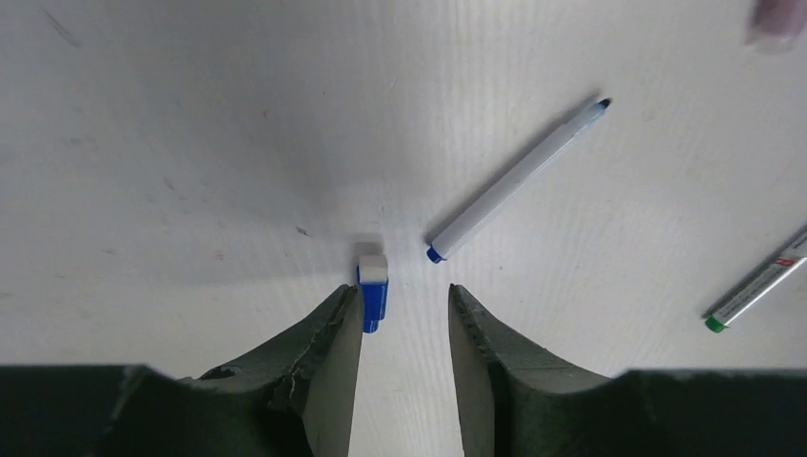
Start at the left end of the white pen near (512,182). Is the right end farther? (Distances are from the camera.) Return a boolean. False
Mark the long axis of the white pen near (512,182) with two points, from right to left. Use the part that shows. (607,96) and (429,258)
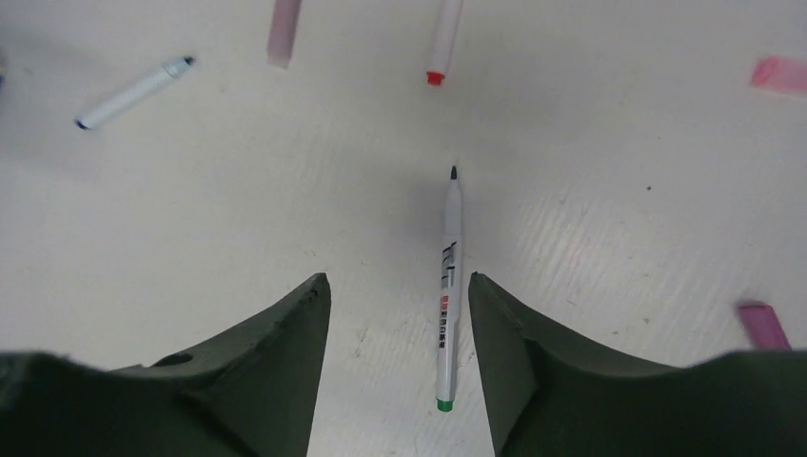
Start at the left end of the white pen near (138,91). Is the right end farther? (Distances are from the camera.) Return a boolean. False
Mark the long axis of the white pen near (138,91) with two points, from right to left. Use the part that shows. (193,57) and (79,127)
